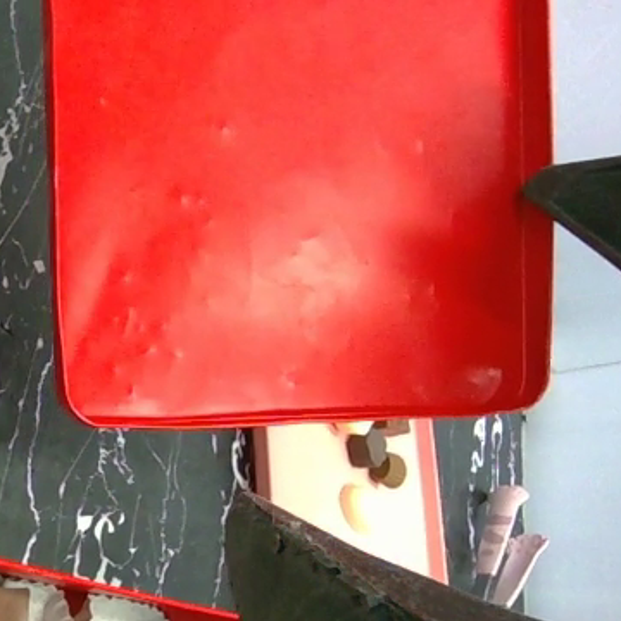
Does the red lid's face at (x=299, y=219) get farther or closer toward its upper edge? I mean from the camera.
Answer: Farther.
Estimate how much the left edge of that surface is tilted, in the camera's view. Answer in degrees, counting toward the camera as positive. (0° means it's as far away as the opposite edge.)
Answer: 34
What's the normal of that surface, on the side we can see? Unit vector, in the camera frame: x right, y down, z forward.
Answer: x=0.56, y=-0.16, z=-0.81
